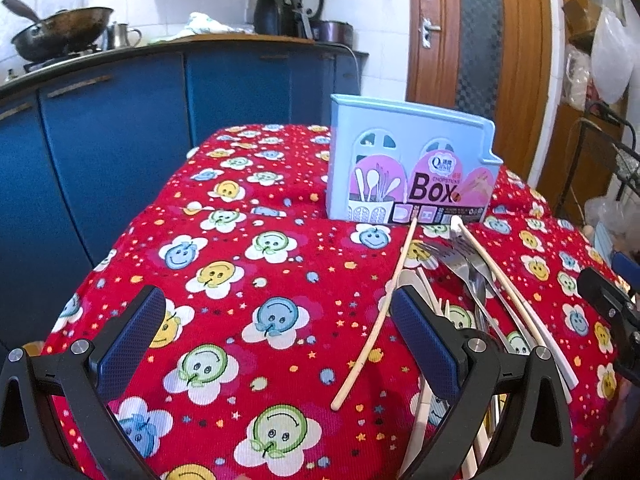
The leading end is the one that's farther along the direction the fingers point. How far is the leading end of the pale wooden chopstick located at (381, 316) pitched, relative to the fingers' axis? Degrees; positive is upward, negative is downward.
19
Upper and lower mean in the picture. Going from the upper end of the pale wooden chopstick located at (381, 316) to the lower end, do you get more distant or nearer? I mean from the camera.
Nearer
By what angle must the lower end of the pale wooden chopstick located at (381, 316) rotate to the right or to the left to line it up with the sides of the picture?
Turn it 22° to the right
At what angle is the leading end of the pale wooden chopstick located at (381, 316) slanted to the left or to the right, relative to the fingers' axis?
34° to the right
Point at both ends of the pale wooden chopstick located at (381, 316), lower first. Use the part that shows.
(334, 410) and (415, 215)
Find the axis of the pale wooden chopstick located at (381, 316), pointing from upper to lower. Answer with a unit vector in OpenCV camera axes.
[-0.43, 0.55, -0.72]
